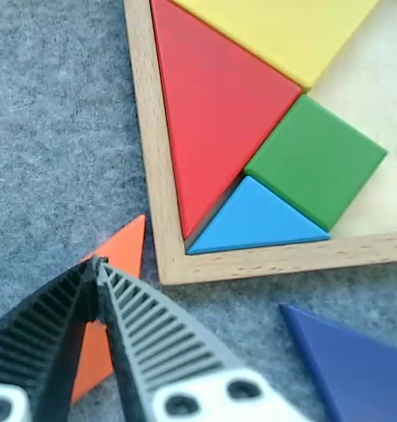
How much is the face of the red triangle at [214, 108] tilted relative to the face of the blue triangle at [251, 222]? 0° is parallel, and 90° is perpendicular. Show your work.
Normal (right, down, forward): x=0.13, y=-0.18, z=-0.97
Other normal: x=0.15, y=-0.17, z=-0.97
Result: 1°
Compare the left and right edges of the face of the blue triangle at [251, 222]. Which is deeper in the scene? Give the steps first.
Normal (right, down, forward): x=0.15, y=-0.17, z=-0.97
Result: right
